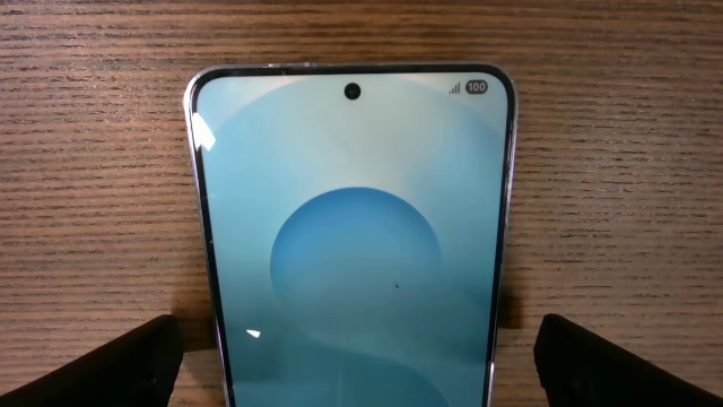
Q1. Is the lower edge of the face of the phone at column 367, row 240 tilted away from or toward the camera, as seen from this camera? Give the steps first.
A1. Normal (right, down, forward): [0.02, 0.26, -0.97]
Result: away from the camera

